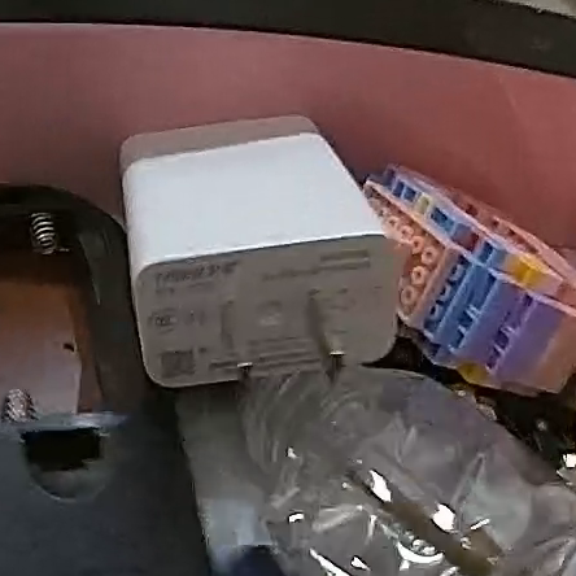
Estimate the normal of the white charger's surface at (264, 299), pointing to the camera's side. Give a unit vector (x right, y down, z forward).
(0.27, 0.46, -0.85)

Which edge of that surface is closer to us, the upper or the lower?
Upper.

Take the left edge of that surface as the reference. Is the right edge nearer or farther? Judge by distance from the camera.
Farther.

